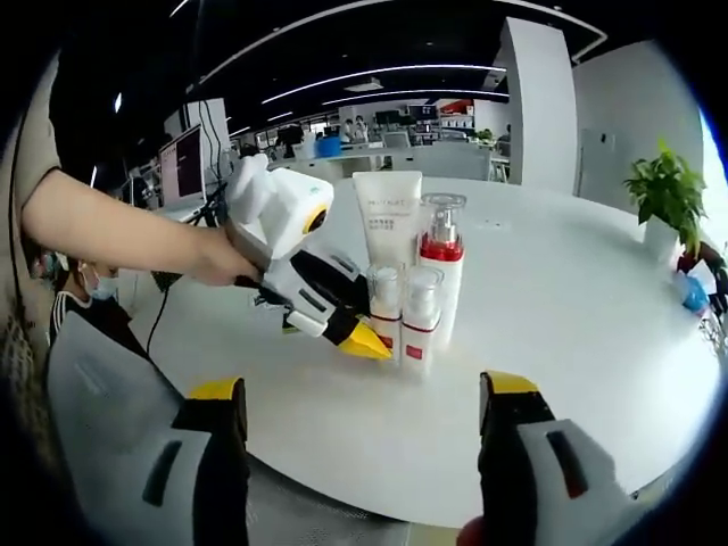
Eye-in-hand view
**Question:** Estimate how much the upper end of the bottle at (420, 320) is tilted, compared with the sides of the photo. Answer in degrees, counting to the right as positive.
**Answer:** 4

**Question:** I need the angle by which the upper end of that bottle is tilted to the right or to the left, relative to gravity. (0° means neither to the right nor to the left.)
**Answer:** 1 degree right

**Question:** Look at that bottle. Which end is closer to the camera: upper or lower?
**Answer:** Upper

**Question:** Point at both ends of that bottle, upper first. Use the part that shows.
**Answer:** (423, 267) and (415, 373)

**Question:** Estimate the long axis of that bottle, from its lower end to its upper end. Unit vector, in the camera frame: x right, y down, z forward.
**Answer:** x=-0.07, y=-0.91, z=-0.41

